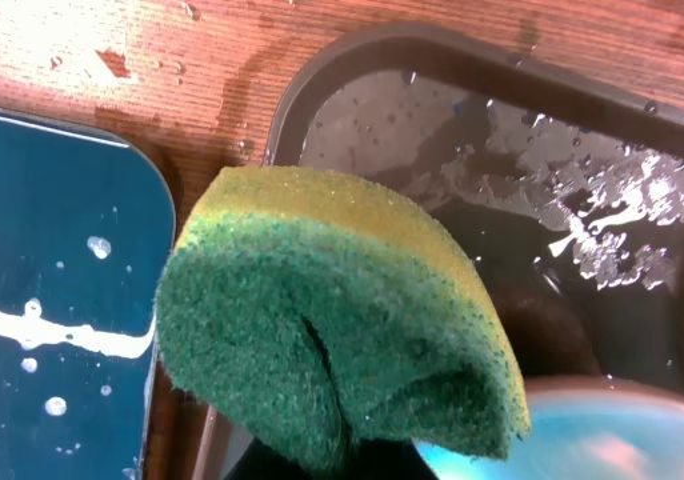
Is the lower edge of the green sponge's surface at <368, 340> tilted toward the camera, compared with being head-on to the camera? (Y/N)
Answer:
N
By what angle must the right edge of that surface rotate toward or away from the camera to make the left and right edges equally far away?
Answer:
turn it toward the camera by 4 degrees
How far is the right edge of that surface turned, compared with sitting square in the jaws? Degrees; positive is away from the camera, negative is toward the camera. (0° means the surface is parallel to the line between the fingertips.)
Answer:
-1
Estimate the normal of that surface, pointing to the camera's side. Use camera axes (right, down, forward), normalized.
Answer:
(0.00, 0.26, -0.97)
